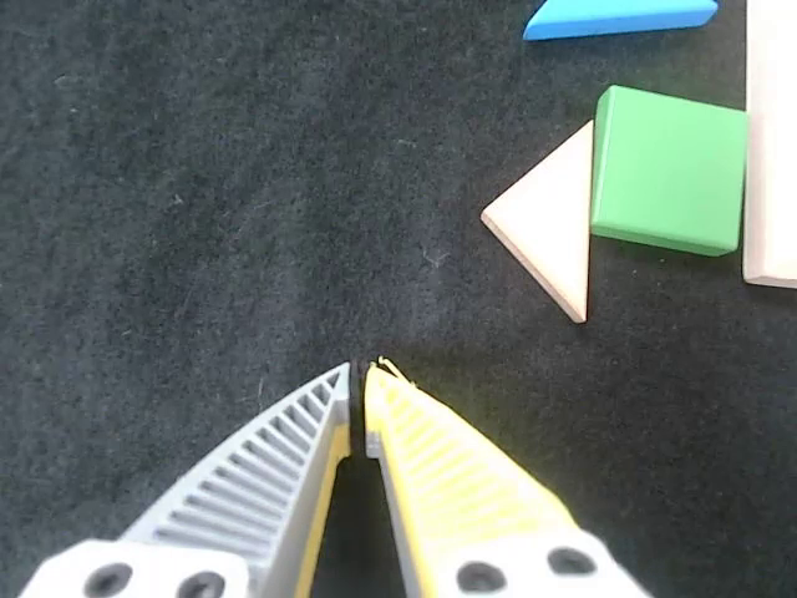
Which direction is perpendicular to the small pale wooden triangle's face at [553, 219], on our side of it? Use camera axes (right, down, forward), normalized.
[0.04, -0.07, -1.00]
